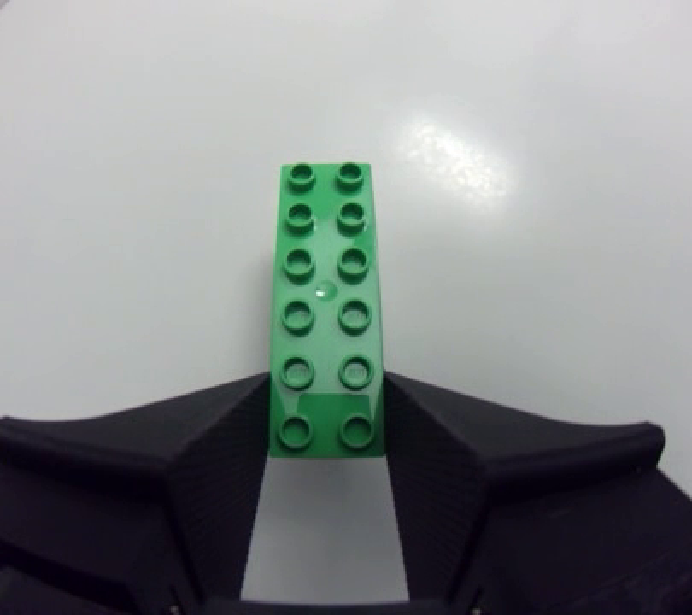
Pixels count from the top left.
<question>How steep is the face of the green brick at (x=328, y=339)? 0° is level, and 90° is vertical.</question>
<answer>11 degrees.</answer>
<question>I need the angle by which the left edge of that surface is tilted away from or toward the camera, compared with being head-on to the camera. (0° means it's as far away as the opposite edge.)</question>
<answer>Toward by 2 degrees.</answer>
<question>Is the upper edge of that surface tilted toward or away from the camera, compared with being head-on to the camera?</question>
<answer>Away.</answer>
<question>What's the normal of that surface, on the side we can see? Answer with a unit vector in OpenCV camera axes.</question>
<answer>[0.07, -0.32, -0.94]</answer>
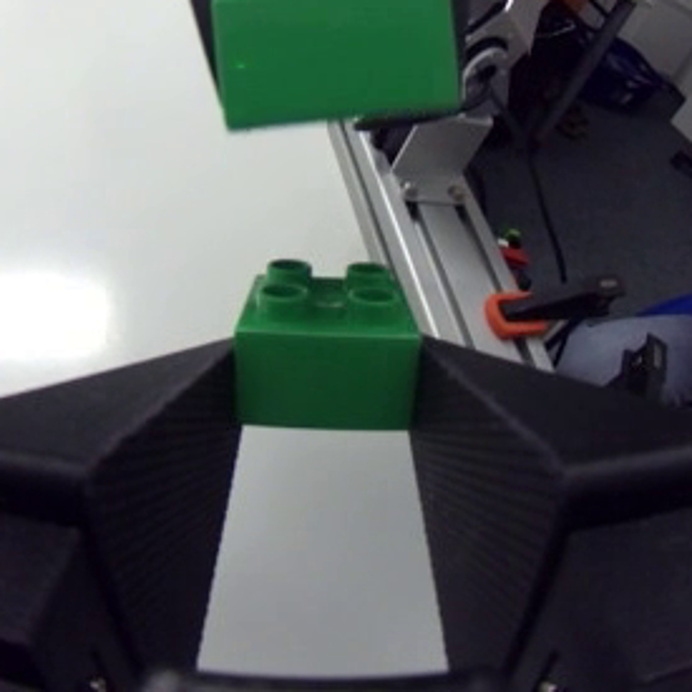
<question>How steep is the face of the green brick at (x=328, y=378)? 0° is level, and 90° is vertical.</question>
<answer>59 degrees.</answer>
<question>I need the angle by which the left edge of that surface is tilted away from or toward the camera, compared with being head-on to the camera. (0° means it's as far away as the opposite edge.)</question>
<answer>0 degrees.</answer>
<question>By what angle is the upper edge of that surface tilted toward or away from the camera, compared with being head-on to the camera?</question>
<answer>Toward by 30 degrees.</answer>
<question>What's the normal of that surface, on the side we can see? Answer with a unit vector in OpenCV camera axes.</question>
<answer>[0.02, 0.45, -0.89]</answer>
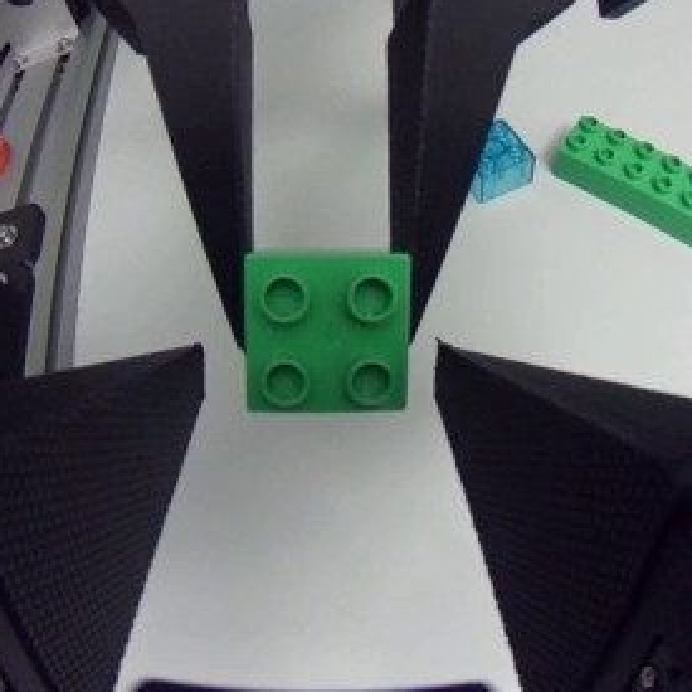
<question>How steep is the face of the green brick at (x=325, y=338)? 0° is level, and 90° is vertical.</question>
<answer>37 degrees.</answer>
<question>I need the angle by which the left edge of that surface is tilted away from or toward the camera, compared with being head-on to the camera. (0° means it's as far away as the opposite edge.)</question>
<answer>Away by 3 degrees.</answer>
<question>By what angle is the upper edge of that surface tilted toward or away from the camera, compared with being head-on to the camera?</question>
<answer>Toward by 10 degrees.</answer>
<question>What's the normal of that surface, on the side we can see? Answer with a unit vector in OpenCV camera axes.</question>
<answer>[-0.02, 0.18, -0.98]</answer>
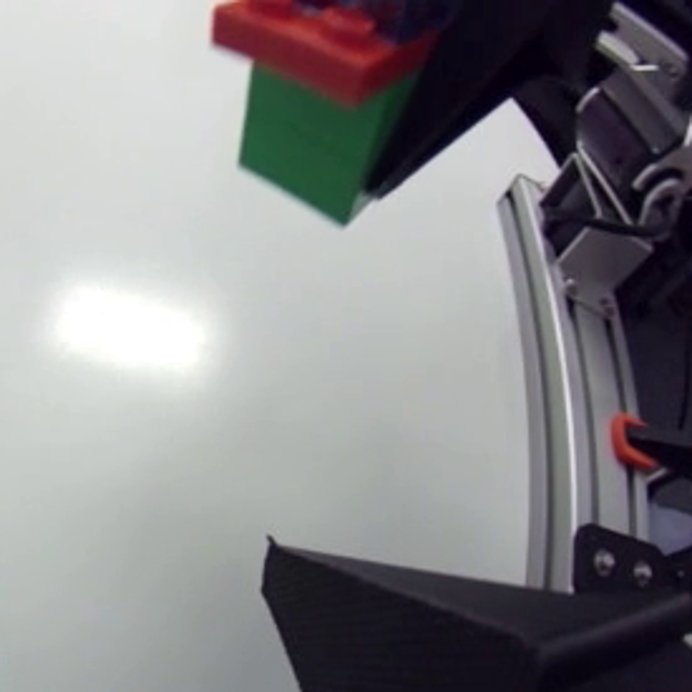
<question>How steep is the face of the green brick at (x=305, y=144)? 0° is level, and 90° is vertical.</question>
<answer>81 degrees.</answer>
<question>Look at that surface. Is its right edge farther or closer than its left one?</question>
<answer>Closer.</answer>
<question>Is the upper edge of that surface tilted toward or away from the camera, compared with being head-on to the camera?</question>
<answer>Toward.</answer>
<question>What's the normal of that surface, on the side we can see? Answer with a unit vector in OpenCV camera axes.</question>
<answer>[-0.38, 0.54, -0.75]</answer>
